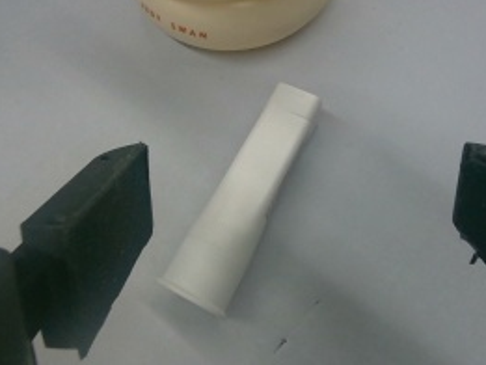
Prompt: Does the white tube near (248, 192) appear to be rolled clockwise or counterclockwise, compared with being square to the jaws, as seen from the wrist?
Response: clockwise

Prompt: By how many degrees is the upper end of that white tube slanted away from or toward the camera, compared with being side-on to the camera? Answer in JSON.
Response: {"direction": "away", "degrees": 17}

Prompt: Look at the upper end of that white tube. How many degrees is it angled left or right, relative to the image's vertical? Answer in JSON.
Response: {"direction": "right", "degrees": 28}

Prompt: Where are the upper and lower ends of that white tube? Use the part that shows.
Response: (303, 90) and (190, 301)

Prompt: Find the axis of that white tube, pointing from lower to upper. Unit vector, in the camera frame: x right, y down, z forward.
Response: [0.46, -0.84, 0.28]

